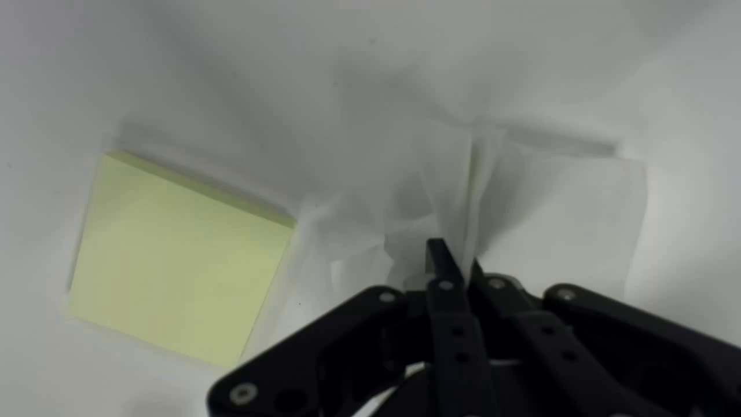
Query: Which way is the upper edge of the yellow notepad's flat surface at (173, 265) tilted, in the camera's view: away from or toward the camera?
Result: toward
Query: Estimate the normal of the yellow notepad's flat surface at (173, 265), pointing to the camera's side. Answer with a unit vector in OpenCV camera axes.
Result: (0.00, 0.34, -0.94)
